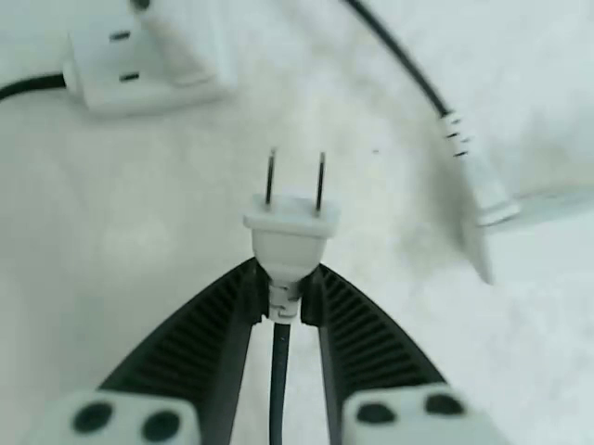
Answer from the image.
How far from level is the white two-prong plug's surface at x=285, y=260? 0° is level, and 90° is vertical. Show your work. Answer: Normal (right, down, forward): (0.02, 0.43, -0.90)
Up: (-0.06, 0.25, -0.97)
Result: 11°
